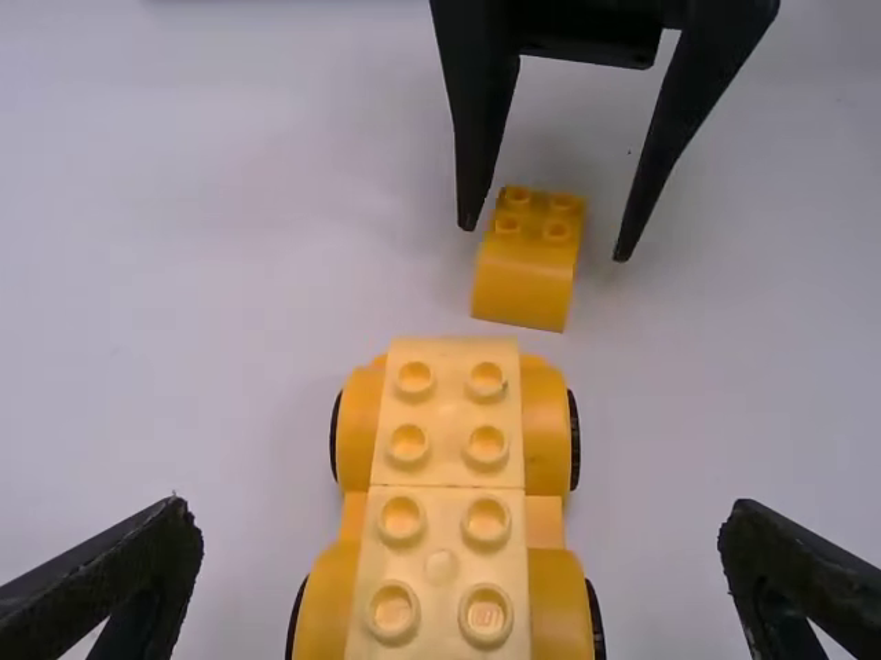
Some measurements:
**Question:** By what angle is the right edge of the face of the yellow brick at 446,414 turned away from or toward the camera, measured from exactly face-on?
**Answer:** 2 degrees toward

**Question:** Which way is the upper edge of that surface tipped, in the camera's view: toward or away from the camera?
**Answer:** away

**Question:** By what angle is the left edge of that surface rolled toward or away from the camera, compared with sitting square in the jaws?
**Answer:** 1 degree away

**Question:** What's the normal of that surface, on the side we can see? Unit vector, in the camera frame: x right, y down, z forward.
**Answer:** x=-0.04, y=-0.61, z=-0.79

